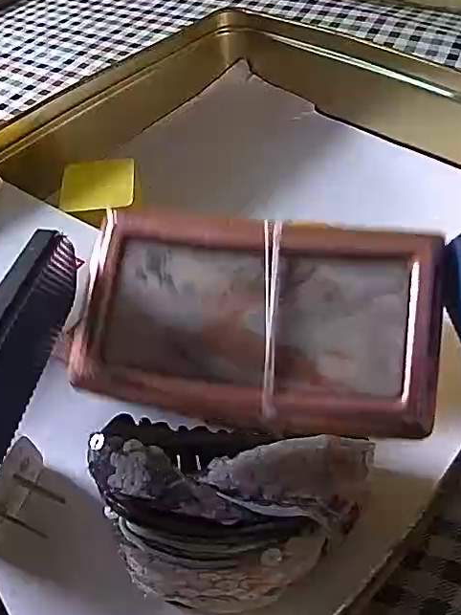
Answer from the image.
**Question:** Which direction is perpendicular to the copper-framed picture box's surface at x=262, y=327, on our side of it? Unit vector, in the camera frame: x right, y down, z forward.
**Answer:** [-0.16, -0.27, -0.95]

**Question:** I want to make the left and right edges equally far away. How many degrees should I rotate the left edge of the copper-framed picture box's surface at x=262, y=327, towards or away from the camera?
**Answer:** Turn it towards the camera by 6°.

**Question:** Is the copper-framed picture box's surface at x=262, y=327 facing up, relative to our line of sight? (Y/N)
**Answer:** Y

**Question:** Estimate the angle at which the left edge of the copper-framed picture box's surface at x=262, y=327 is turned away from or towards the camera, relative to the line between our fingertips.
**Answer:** Away by 7°.

